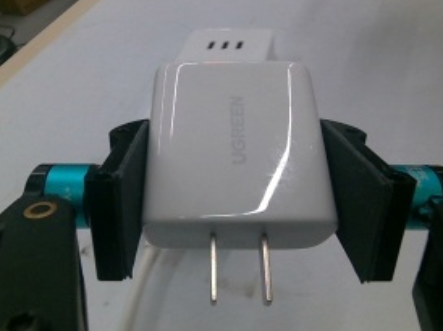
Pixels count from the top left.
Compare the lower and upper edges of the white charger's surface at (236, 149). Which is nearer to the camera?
lower
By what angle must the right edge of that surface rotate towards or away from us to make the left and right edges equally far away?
turn it towards us by 4°
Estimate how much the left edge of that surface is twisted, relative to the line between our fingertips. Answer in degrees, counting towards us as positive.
-1
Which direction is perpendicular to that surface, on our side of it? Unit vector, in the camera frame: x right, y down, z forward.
(0.03, -0.44, -0.90)
